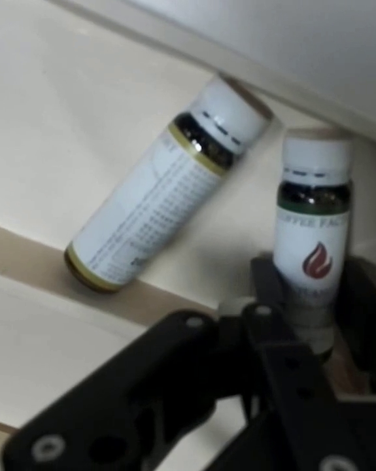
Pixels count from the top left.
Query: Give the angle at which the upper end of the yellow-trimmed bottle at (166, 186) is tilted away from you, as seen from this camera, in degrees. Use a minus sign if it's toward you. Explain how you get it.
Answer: Ends: upper (250, 90); lower (83, 282)
Axis, lower to upper (right, down, forward): x=0.65, y=-0.71, z=-0.29
Result: -15
